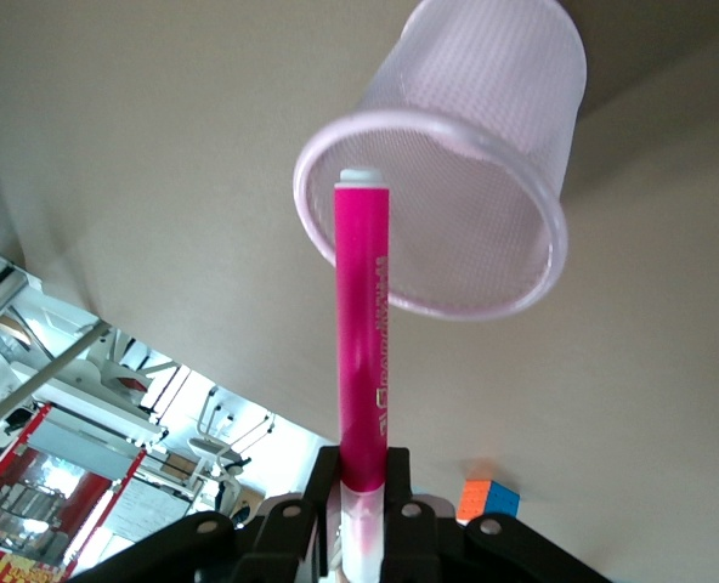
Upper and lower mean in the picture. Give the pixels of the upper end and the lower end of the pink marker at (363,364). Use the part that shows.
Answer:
(363,169) and (363,582)
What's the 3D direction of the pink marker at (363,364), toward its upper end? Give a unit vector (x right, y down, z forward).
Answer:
x=0.00, y=-0.95, z=-0.30
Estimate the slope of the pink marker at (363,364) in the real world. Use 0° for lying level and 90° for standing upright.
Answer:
37°
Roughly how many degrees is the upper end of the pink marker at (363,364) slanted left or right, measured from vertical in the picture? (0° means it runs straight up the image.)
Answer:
0°
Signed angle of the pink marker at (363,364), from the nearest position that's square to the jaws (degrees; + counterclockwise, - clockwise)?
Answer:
-2
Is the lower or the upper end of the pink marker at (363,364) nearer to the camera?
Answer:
upper
